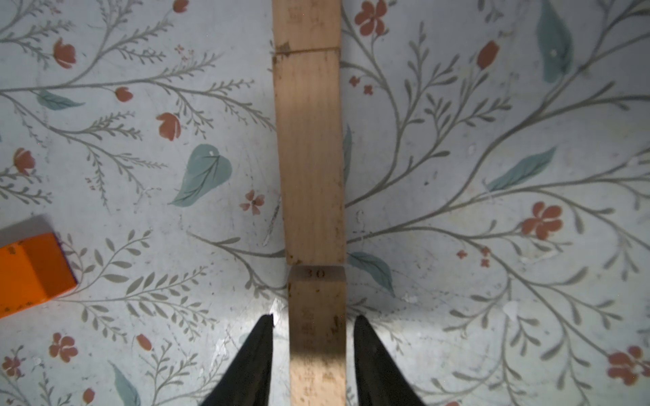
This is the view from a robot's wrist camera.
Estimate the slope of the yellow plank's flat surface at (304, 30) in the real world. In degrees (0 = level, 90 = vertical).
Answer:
3 degrees
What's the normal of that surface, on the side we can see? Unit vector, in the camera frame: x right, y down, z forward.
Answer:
(0.01, 0.12, -0.99)
